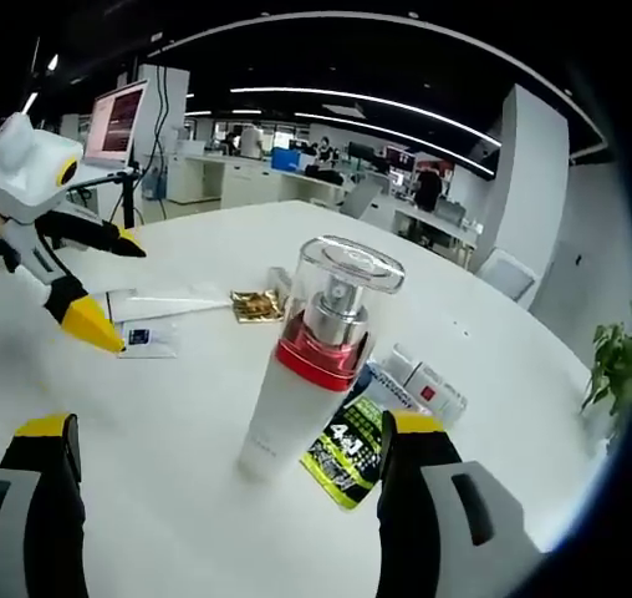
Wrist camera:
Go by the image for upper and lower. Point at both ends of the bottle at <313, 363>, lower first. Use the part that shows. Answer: <256, 477> and <355, 243>
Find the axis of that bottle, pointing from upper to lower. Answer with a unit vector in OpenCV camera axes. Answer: x=-0.28, y=0.88, z=0.38
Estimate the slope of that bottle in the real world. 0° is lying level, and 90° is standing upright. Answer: 83 degrees
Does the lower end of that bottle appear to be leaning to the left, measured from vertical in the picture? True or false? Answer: true
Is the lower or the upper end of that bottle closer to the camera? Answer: upper
